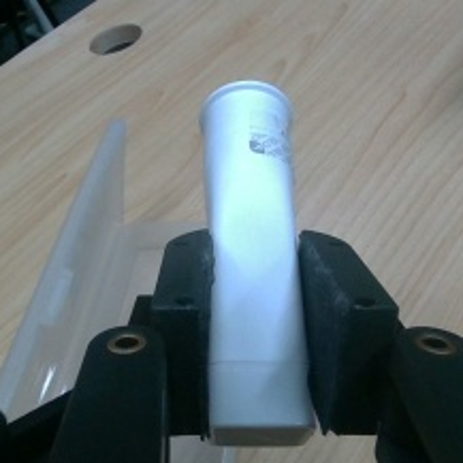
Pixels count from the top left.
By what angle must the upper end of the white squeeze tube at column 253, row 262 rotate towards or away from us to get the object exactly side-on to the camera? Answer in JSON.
{"turn": "towards", "degrees": 31}

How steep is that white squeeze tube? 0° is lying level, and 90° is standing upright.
9°

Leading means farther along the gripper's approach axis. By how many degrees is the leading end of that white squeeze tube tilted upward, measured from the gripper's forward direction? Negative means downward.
44

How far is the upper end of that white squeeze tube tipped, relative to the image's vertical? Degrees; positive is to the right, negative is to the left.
-2

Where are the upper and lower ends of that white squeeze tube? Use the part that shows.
column 246, row 81 and column 260, row 445

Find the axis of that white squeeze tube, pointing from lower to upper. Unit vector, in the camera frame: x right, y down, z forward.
[-0.02, -0.86, 0.50]

